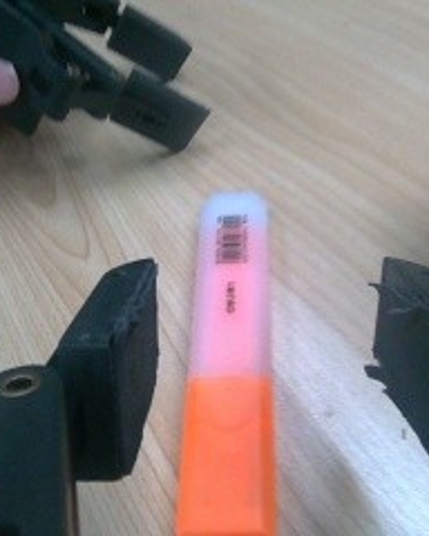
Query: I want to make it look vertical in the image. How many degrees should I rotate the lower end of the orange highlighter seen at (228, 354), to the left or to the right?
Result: turn it 1 deg to the right
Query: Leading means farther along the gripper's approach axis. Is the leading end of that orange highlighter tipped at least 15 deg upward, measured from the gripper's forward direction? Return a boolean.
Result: true
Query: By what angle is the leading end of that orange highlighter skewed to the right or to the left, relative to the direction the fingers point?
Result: 1 deg to the right
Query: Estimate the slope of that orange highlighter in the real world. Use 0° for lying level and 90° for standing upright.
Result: 0 deg
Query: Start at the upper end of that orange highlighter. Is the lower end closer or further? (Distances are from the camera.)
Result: closer
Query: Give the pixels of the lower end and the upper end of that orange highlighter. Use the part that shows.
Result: (225, 535) and (230, 192)
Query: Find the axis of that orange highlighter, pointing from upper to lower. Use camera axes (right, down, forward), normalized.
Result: [-0.03, 0.77, -0.64]
